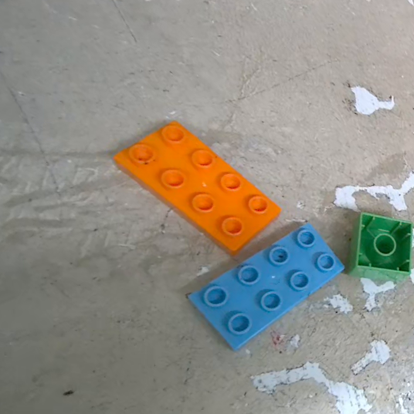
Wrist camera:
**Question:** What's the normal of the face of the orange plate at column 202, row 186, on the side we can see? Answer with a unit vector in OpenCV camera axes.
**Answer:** [-0.03, -0.36, -0.93]

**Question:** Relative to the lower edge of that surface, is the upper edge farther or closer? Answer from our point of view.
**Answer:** farther

